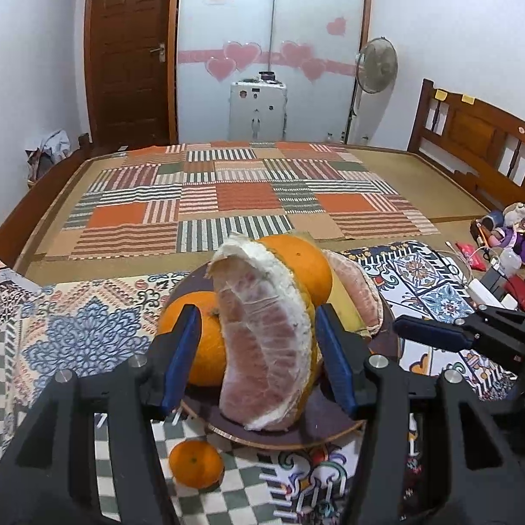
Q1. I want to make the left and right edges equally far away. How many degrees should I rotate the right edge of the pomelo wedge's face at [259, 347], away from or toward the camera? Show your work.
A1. Normal (right, down, forward): (-0.33, 0.10, -0.94)
Result: turn it away from the camera by 21°

